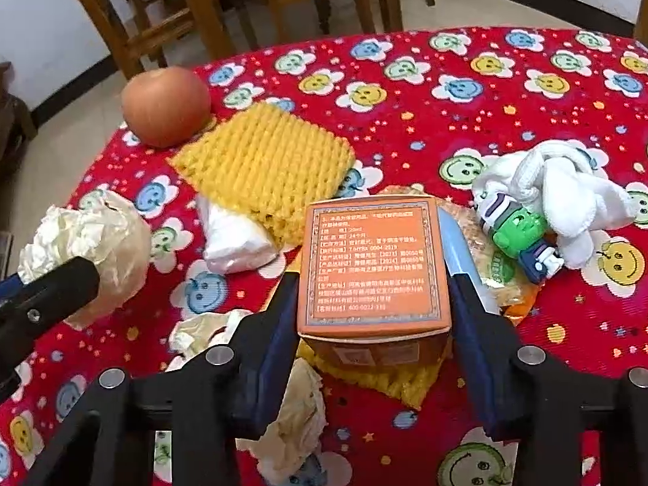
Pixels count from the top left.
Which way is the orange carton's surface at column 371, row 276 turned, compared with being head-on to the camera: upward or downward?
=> up
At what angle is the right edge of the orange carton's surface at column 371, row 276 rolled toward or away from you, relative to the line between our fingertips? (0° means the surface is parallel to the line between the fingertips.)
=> 6° toward
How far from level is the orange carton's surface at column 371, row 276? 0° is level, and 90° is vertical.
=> 5°
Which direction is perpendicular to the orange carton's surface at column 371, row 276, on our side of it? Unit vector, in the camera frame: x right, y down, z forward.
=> x=-0.21, y=-0.49, z=-0.85
